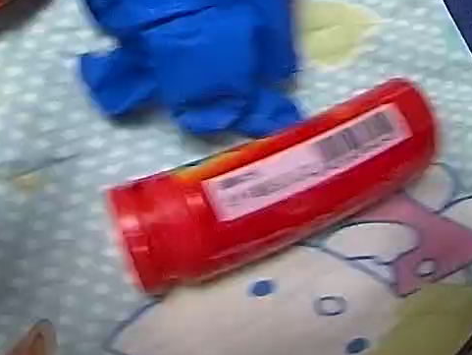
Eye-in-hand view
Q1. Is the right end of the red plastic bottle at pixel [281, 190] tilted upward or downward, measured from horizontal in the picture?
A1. Up.

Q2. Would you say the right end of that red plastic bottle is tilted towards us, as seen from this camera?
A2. No.

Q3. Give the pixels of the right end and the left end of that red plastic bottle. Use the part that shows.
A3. [433, 107] and [120, 253]

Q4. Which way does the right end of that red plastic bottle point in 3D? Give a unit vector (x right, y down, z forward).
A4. (0.88, -0.40, 0.28)

